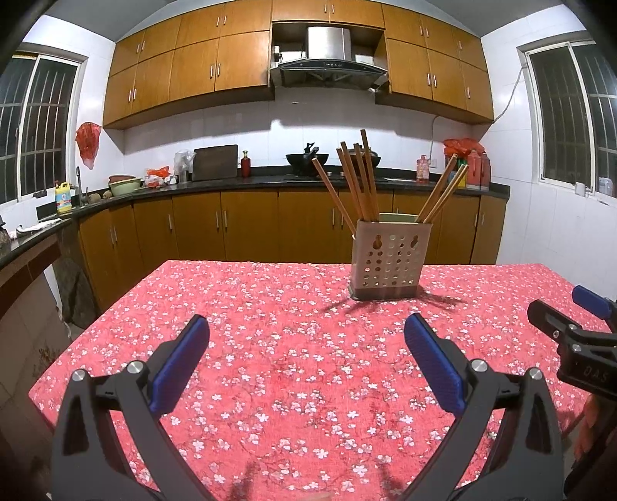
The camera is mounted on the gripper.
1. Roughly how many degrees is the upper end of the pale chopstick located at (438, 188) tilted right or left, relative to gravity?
24° right.
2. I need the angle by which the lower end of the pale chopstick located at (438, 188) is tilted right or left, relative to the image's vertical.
29° left.
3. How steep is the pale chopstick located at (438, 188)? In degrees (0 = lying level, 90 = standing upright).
66°.
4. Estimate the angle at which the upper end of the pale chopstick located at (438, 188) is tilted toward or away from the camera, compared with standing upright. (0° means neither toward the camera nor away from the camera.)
1° away.
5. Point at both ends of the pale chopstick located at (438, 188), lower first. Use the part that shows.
(419, 221) and (456, 154)
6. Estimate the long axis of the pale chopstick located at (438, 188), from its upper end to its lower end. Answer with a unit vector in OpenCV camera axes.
[-0.37, 0.79, 0.50]
